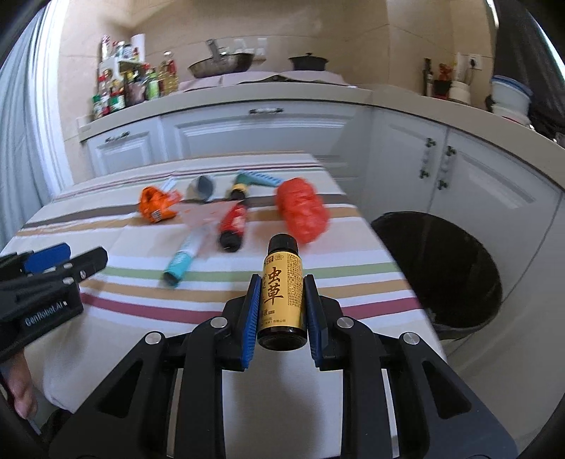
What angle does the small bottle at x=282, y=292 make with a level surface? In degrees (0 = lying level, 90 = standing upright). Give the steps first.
Ends: upper x=282, y=233; lower x=281, y=351
Axis, lower to upper (right, down, forward): [0.00, -0.63, 0.78]
Up: [-0.01, -0.82, -0.57]
Result: 4 degrees.

